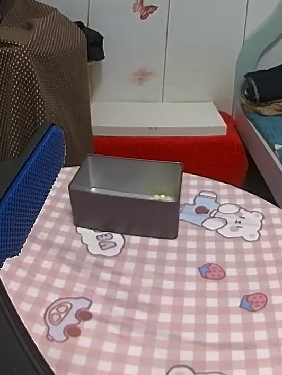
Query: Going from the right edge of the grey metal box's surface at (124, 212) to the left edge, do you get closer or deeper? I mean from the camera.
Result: Deeper.
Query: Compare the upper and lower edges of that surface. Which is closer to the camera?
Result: Upper.
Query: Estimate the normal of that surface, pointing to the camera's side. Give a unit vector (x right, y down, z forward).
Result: (-0.18, 0.58, -0.80)
